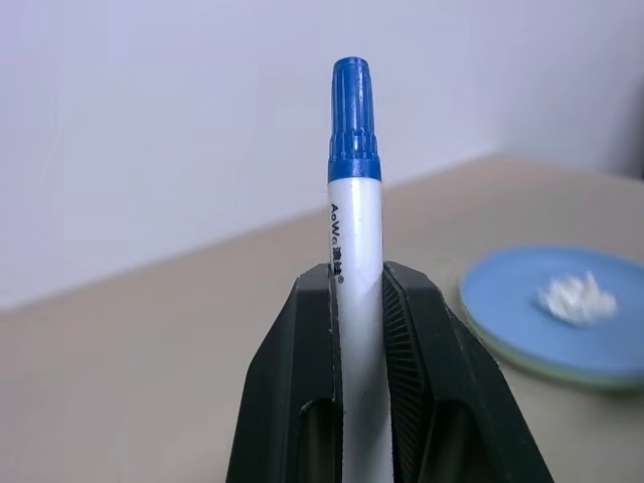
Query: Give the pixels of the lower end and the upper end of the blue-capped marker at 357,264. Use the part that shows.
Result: 370,482 and 344,58
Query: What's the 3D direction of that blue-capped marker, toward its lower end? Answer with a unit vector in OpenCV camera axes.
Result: x=0.04, y=0.97, z=-0.23
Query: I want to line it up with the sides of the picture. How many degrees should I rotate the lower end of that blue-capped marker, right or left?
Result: turn it left by 3 degrees
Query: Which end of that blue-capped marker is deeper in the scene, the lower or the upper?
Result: upper
